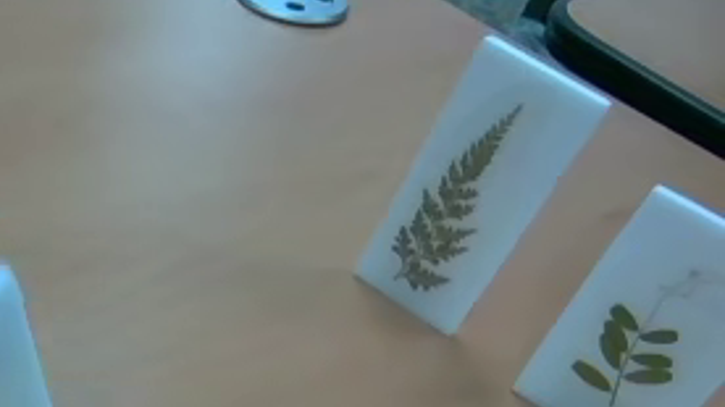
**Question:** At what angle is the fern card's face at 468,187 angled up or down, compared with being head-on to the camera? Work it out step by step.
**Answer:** Normal (right, down, forward): x=-0.41, y=0.26, z=-0.87
Result: 16° down

